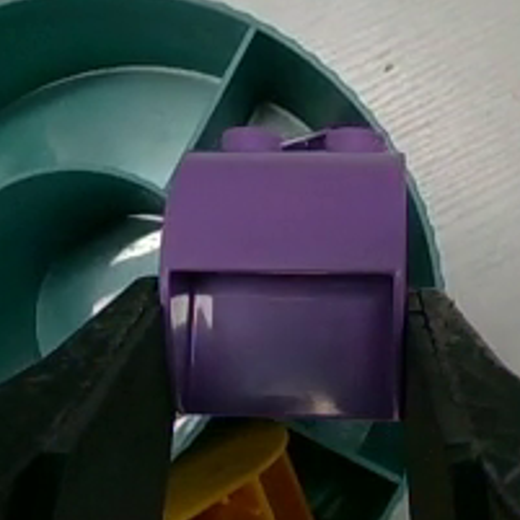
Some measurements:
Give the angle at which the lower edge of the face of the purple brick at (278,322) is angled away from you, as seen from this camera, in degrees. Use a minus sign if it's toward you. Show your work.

Normal (right, down, forward): [-0.11, 0.08, -0.99]
Result: 8

